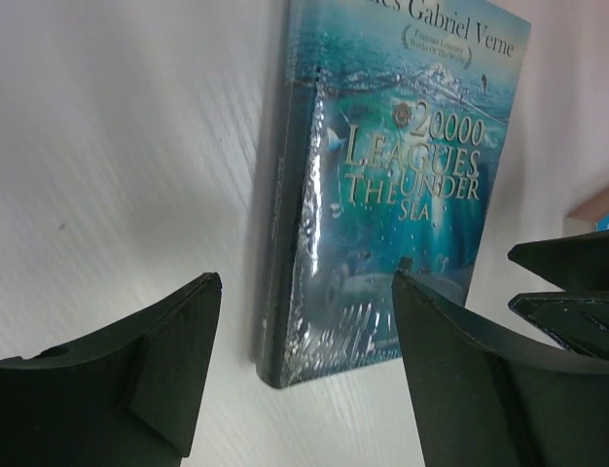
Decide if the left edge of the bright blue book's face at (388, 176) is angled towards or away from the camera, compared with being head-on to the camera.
Towards the camera.
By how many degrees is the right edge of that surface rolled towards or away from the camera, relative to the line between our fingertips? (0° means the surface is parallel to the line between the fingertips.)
31° away from the camera.
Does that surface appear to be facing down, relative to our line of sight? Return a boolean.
True
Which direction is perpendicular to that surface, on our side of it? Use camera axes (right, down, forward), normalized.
(0.51, 0.26, -0.82)
